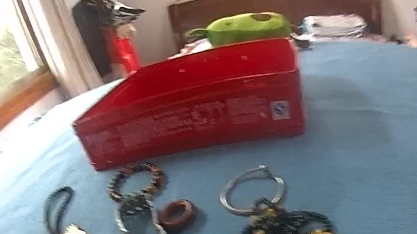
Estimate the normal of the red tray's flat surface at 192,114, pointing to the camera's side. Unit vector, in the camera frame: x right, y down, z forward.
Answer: [-0.17, 0.36, -0.91]
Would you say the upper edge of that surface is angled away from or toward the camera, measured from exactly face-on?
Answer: toward
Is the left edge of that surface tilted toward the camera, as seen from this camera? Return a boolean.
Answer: false
